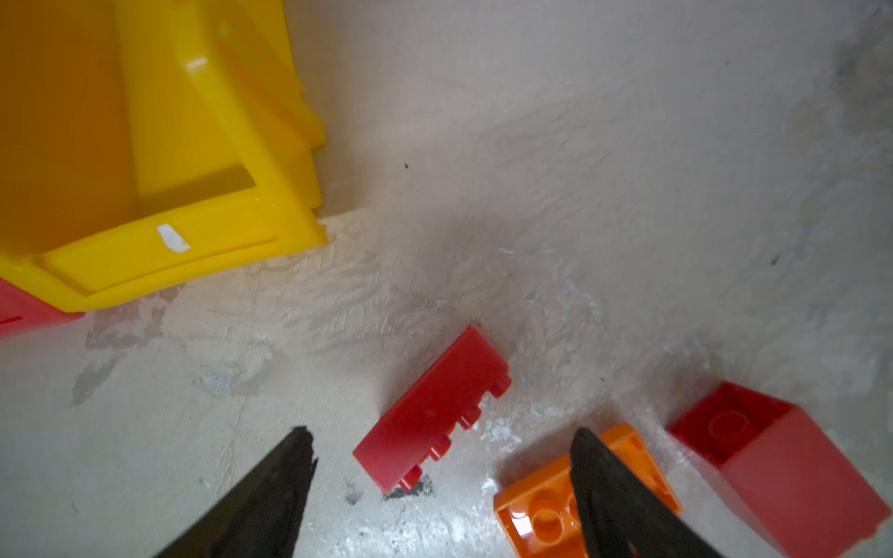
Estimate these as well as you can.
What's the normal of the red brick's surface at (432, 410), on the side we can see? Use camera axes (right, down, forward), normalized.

(-0.09, -0.01, -1.00)

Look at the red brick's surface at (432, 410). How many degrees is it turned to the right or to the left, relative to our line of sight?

To the left by 8 deg.

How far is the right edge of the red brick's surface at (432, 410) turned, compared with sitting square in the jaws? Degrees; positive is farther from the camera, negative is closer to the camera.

-7

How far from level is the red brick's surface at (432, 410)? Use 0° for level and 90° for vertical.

3 deg.

